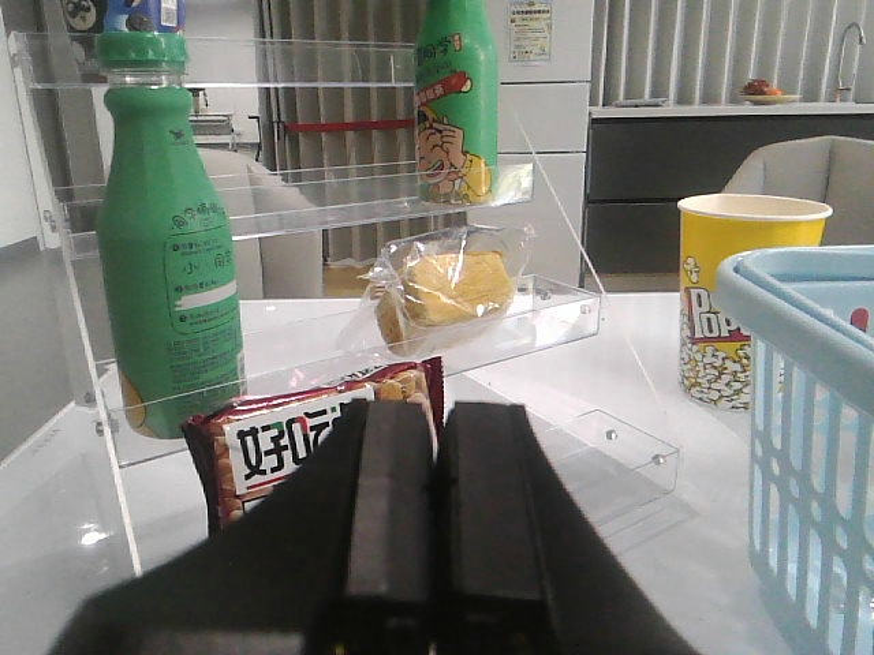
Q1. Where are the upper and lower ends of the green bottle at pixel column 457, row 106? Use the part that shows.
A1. column 459, row 0 and column 455, row 202

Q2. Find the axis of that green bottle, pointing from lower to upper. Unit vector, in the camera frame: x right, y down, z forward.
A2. (0.01, -0.95, -0.31)

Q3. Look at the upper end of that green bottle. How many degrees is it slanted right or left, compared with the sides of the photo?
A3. Right by 1°

